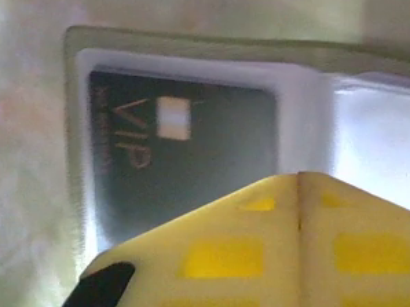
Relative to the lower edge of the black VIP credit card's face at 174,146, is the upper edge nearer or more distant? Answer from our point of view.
Nearer

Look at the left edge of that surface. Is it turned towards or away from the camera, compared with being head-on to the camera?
Away

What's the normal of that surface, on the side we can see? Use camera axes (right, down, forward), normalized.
(-0.45, 0.35, -0.82)

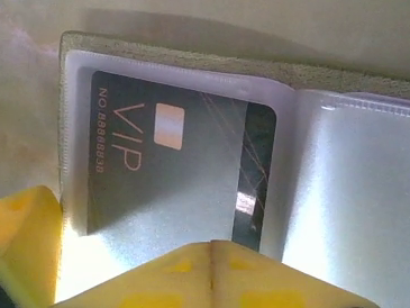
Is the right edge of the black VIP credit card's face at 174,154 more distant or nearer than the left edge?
Nearer

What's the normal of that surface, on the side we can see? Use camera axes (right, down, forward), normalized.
(-0.50, 0.29, -0.82)

